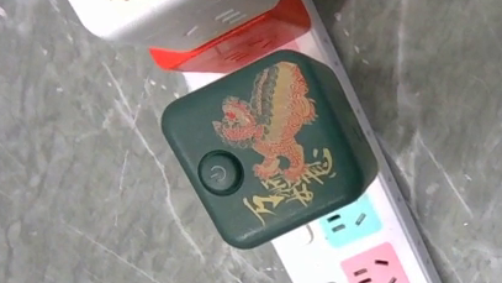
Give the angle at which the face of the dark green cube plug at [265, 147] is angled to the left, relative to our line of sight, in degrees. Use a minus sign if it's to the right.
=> 18
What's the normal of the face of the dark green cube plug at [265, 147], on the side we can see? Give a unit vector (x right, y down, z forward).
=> [-0.32, 0.06, -0.94]
